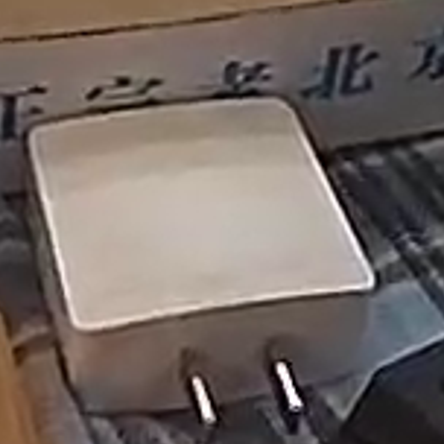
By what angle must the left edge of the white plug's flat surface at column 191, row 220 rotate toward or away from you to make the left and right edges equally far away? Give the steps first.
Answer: Normal (right, down, forward): (0.06, -0.72, -0.69)
Result: Turn it away from me by 4°.
